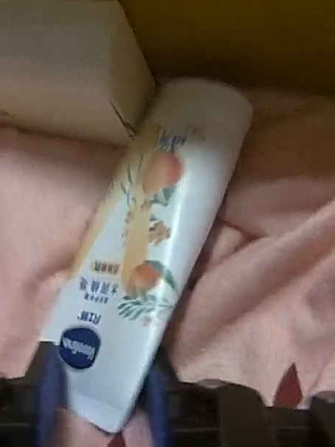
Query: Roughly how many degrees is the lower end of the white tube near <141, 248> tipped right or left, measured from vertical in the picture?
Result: left by 22°
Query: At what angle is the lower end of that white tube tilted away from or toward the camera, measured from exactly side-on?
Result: toward the camera by 15°
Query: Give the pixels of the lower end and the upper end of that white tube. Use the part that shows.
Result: <70, 416> and <209, 79>
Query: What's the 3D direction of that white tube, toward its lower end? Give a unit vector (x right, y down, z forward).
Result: x=-0.36, y=0.89, z=-0.29
